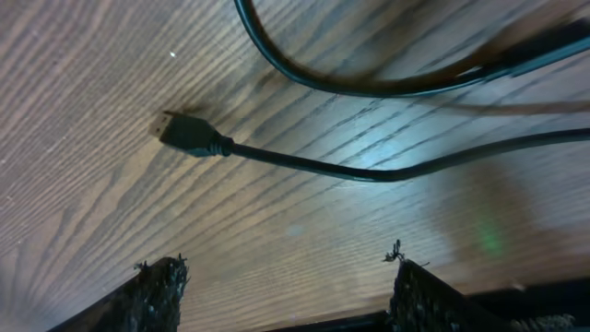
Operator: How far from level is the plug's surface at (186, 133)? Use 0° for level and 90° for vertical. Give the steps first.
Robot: Normal (right, down, forward): [-0.29, -0.29, -0.91]
Up: [-0.16, 0.62, -0.77]
Result: 56°
